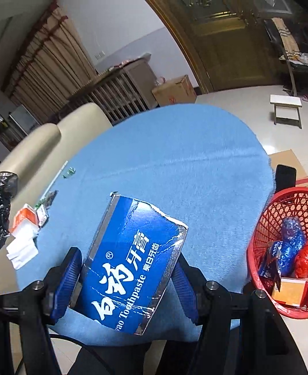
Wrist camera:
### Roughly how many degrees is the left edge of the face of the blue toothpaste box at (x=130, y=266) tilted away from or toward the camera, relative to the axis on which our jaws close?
Away by 6°

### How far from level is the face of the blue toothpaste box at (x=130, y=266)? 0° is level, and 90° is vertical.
41°

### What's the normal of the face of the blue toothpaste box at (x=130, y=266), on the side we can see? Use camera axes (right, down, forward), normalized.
x=0.07, y=-0.30, z=-0.95

